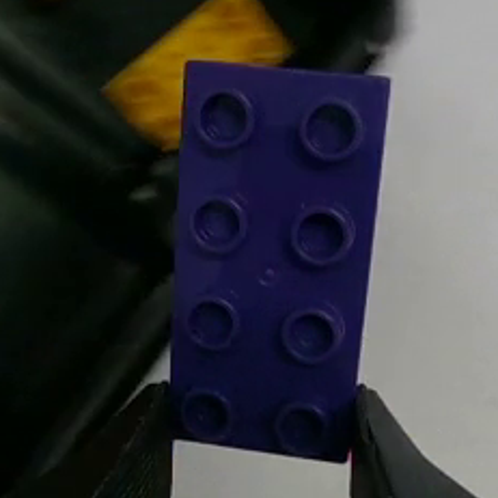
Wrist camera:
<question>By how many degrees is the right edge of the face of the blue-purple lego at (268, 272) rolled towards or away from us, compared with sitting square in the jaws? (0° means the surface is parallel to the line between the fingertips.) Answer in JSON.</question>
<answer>{"direction": "towards", "degrees": 3}</answer>
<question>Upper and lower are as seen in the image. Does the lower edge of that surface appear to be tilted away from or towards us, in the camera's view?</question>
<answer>away</answer>
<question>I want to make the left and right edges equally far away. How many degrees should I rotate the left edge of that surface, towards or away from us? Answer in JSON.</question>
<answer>{"turn": "towards", "degrees": 5}</answer>
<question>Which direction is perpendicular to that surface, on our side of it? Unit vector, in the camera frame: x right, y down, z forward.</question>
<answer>[-0.11, 0.20, -0.97]</answer>
